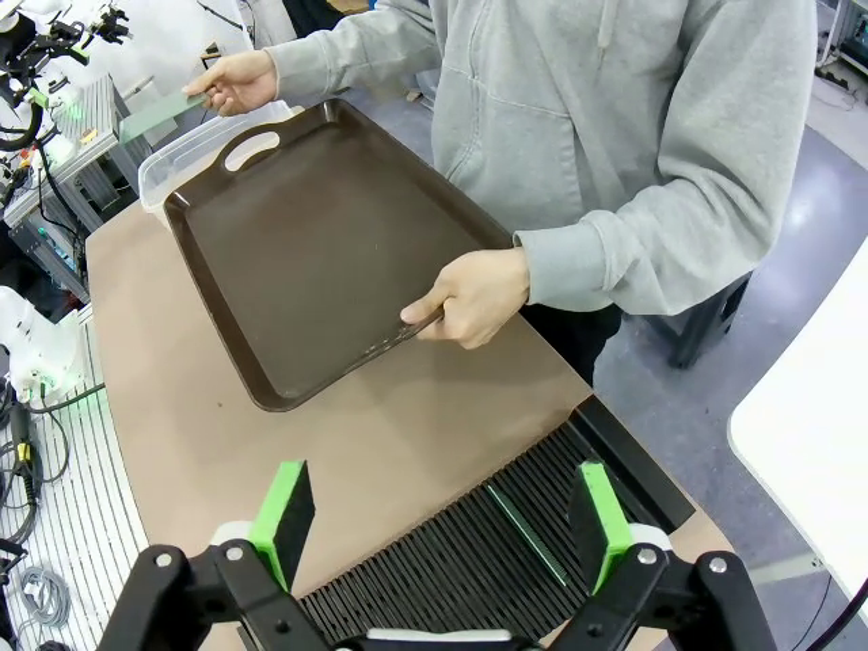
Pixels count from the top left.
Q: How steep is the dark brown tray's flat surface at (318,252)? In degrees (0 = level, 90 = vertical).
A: 3 degrees
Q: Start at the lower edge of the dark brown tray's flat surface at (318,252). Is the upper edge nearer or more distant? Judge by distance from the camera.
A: more distant
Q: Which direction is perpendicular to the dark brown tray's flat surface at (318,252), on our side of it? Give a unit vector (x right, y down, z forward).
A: (-0.08, -0.52, -0.85)
